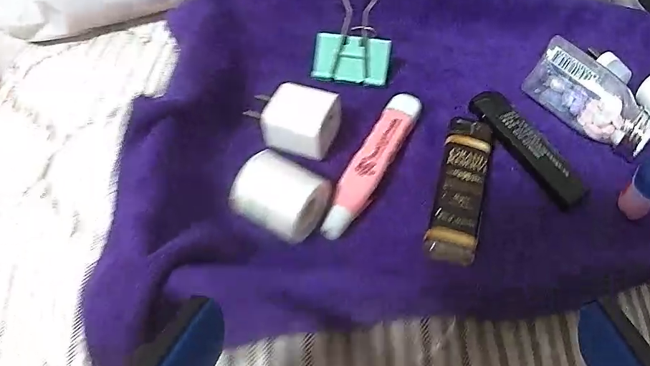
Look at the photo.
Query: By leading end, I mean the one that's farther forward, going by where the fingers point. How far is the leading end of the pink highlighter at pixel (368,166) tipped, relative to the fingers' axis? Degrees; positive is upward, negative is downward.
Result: 37
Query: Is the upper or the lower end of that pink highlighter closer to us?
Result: Lower
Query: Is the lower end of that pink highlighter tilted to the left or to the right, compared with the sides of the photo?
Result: Left
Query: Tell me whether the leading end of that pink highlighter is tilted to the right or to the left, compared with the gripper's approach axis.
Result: Right
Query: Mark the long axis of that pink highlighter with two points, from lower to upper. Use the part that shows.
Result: (328,239) and (410,94)
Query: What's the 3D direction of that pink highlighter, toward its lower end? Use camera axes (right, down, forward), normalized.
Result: x=-0.46, y=0.75, z=-0.48
